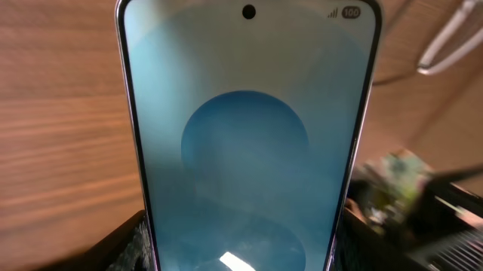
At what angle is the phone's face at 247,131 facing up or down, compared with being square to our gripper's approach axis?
6 degrees up
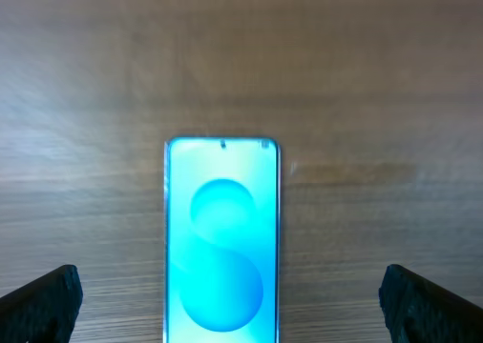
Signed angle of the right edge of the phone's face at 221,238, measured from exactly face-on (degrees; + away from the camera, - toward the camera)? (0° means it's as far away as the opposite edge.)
1
